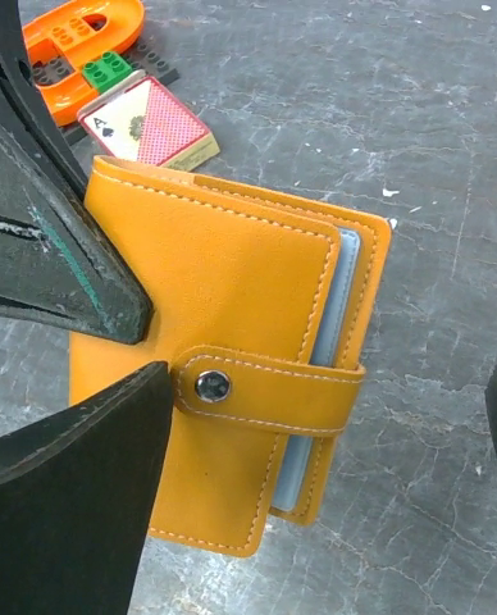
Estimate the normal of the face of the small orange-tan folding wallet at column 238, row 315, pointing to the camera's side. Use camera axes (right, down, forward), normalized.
x=-0.18, y=0.20, z=-0.96
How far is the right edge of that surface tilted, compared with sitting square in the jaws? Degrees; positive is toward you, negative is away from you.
2
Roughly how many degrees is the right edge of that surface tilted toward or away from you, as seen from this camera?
Toward by 12°
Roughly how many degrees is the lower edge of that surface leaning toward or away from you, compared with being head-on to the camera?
Away by 13°
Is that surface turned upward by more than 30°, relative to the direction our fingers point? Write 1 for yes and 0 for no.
1
